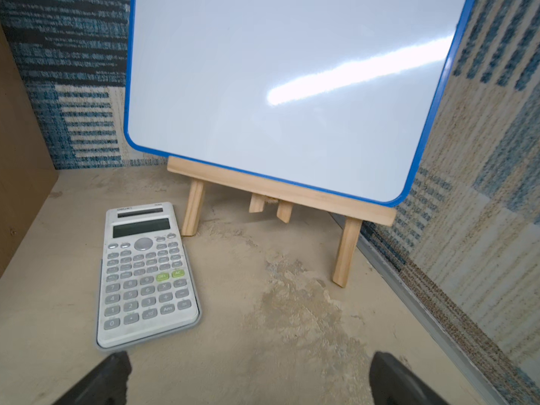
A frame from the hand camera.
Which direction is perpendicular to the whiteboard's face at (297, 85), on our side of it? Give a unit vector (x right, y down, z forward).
x=-0.15, y=0.14, z=-0.98
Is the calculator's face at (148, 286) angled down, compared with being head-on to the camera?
no
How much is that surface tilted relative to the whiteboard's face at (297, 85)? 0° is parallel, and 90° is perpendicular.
67°
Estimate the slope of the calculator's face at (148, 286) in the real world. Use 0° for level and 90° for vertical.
0°
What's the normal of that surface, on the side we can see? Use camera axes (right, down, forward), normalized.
x=0.16, y=-0.83, z=-0.54
